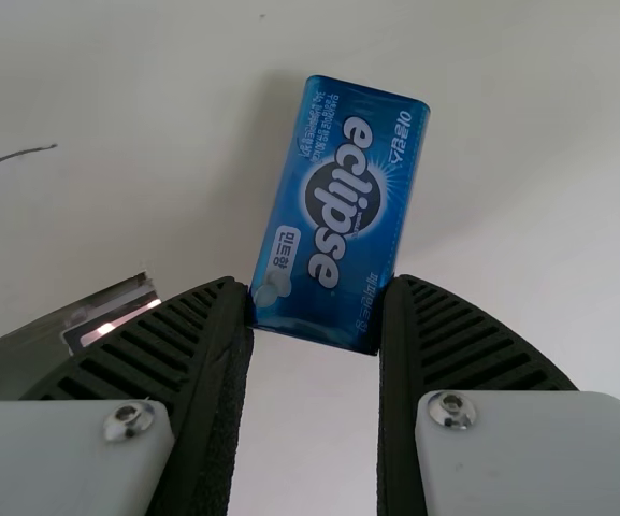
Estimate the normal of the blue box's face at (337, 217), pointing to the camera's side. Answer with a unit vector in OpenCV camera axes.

(-0.04, -0.04, -1.00)

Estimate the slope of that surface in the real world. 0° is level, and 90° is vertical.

8°.

